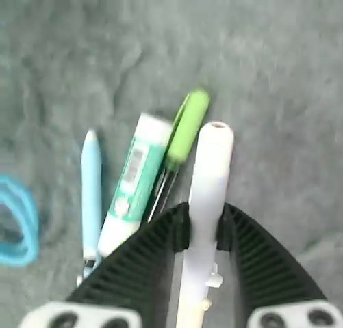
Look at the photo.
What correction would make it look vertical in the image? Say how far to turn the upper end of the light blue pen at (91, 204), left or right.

0 degrees

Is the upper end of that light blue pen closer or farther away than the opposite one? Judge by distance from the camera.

closer

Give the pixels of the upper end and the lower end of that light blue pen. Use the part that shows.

(90, 130) and (91, 283)

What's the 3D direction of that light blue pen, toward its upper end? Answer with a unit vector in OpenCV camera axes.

(0.03, -0.99, -0.13)

